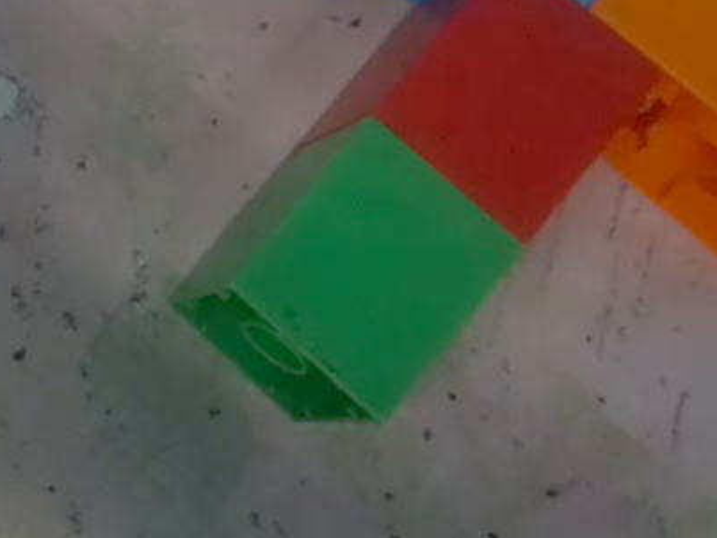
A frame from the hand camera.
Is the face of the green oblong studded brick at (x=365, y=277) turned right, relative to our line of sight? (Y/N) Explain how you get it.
Normal (right, down, forward): (0.45, -0.13, -0.88)
Result: Y
